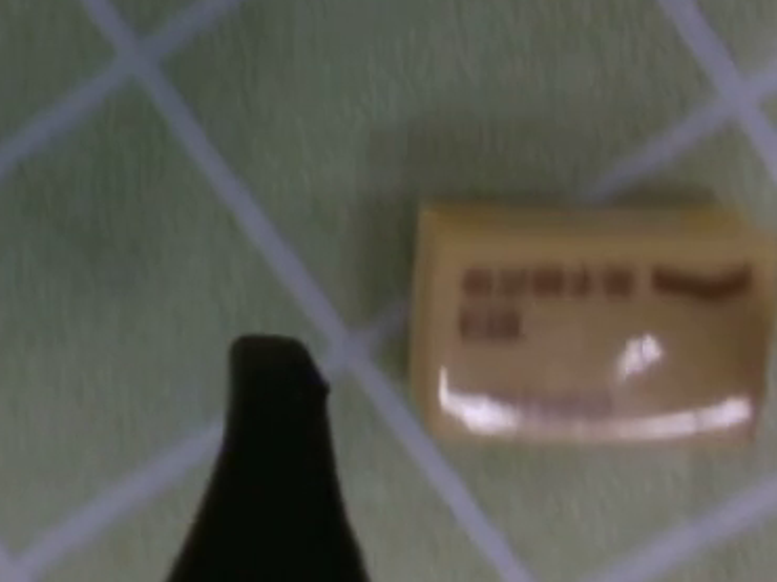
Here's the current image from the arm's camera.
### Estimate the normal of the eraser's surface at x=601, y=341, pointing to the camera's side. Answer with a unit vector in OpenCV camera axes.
[0.09, 0.33, -0.94]

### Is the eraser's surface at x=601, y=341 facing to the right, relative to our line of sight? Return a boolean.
true

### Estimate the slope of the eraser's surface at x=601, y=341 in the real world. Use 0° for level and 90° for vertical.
2 degrees

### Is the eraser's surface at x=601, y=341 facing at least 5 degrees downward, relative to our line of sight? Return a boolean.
true

